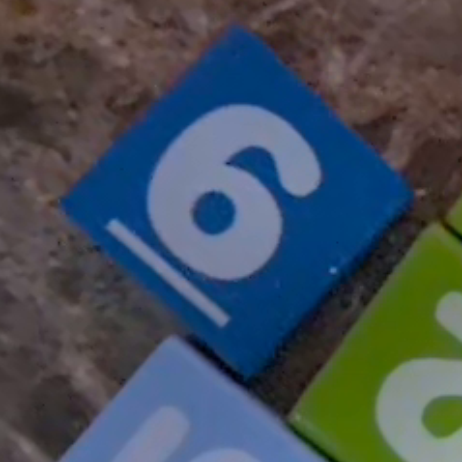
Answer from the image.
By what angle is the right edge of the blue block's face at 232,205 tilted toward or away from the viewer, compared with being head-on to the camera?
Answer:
7 deg toward
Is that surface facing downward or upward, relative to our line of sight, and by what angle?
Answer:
8 deg up
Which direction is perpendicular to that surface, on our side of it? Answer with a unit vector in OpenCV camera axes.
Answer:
(-0.11, -0.13, -0.99)
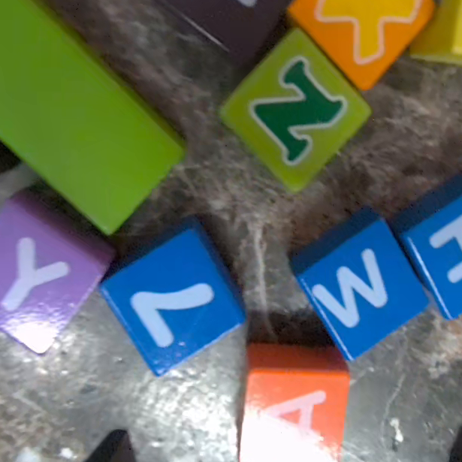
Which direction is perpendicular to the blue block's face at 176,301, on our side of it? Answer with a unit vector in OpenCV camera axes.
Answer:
(0.04, 0.27, -0.96)
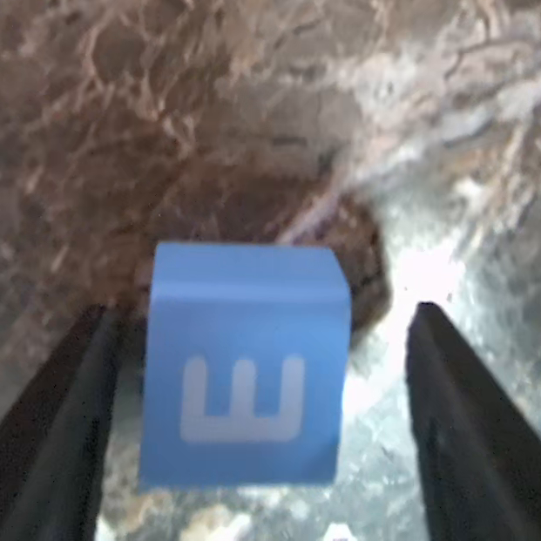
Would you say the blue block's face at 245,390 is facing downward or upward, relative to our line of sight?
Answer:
down
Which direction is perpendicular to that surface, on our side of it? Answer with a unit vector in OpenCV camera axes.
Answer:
(0.12, 0.43, -0.89)
